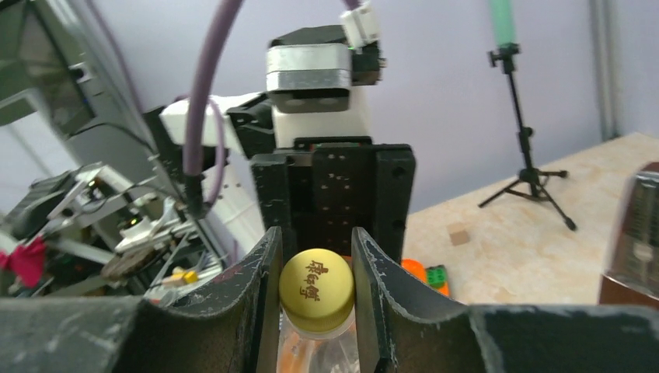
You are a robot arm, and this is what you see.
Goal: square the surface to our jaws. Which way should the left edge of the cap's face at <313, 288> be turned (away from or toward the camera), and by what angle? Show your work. Normal (right, down, forward): (-0.09, -0.56, -0.83)
Line between the fingertips: (1.00, 0.01, 0.01)
Result: Turn it toward the camera by 6°.
